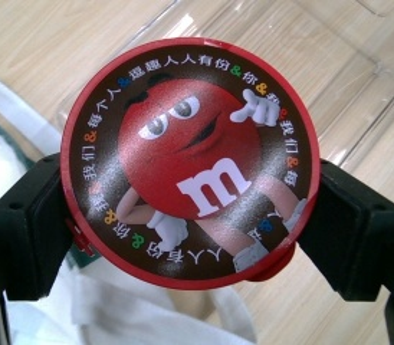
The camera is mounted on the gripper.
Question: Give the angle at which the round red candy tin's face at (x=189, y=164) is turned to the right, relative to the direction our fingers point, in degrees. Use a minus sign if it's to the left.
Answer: 1

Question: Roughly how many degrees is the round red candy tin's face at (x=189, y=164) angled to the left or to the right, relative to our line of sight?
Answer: 6 deg right

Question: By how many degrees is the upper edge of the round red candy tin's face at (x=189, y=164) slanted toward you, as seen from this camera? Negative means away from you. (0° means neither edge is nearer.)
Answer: -8

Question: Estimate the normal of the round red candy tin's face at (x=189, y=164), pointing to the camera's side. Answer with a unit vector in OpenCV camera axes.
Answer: [0.12, -0.11, -0.99]

